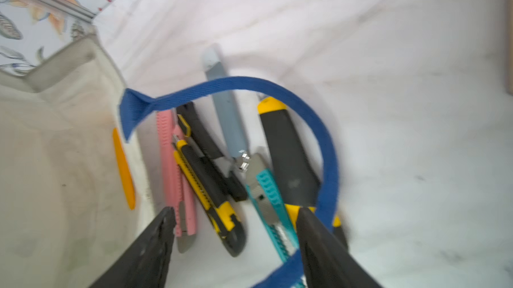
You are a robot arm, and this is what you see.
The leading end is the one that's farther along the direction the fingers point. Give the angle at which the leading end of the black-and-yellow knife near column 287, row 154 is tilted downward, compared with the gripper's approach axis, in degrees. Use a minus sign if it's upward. -41
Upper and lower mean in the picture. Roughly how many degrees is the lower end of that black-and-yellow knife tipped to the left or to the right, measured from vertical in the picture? 17 degrees right
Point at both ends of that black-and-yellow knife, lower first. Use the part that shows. column 308, row 224 and column 269, row 95
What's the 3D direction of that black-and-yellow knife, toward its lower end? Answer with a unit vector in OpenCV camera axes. (0.25, 0.95, -0.20)
